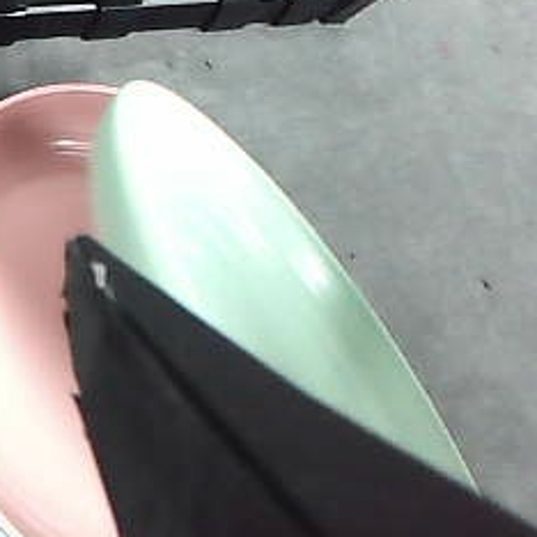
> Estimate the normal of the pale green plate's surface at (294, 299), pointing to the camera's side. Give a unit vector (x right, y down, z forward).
x=0.59, y=-0.31, z=-0.74
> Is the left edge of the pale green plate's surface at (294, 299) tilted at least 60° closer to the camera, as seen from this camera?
No
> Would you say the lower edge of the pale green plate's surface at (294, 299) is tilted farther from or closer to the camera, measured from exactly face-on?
Closer to the camera
